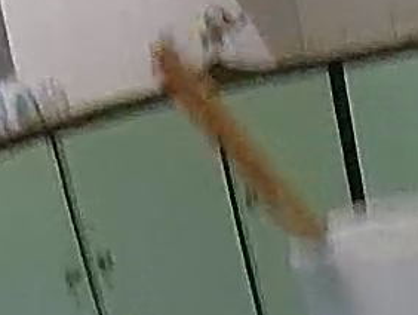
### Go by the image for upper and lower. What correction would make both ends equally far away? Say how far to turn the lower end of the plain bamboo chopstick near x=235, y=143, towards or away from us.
Turn it towards us by 1°

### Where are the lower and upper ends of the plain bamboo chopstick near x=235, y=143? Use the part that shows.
x=317, y=243 and x=152, y=46

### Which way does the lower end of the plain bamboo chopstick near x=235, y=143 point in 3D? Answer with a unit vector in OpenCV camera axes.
(0.64, 0.77, 0.02)

